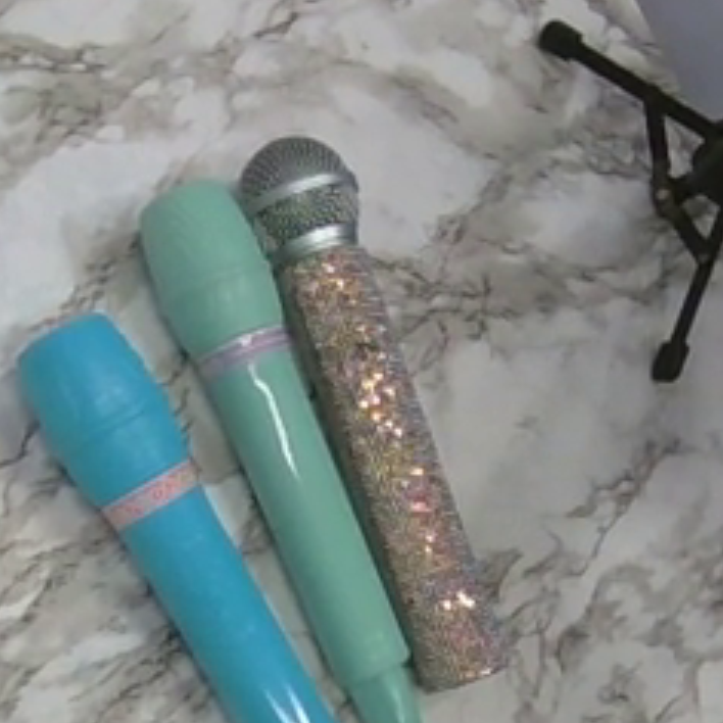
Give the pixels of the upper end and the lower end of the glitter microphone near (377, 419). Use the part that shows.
(279, 140) and (469, 681)
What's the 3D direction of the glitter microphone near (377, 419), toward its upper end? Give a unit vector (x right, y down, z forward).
x=-0.34, y=-0.94, z=0.11
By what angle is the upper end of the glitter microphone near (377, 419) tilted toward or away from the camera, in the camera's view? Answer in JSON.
{"direction": "away", "degrees": 4}
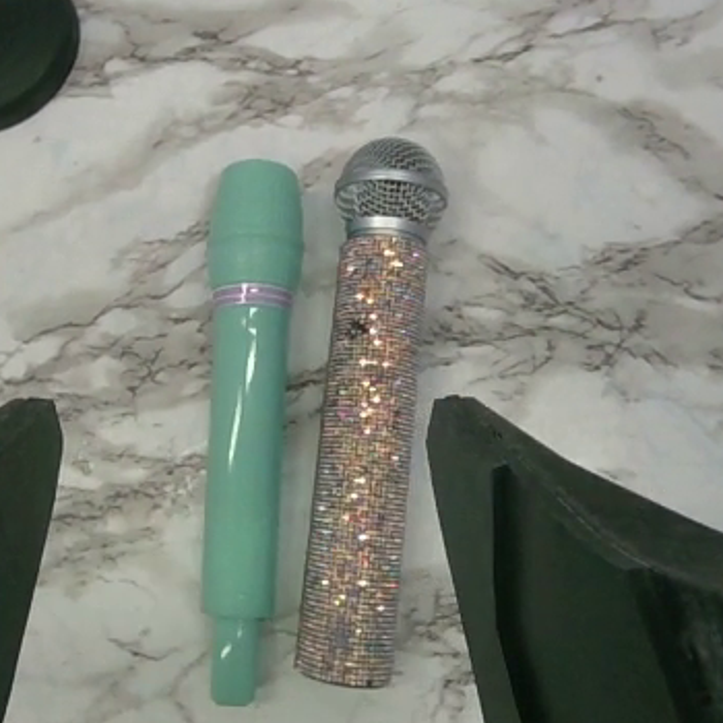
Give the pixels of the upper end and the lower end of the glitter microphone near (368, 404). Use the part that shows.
(391, 138) and (342, 685)
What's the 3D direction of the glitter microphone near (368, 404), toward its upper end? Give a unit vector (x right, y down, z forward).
x=0.09, y=-0.99, z=0.14
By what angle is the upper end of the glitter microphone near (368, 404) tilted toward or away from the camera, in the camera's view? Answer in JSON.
{"direction": "away", "degrees": 5}
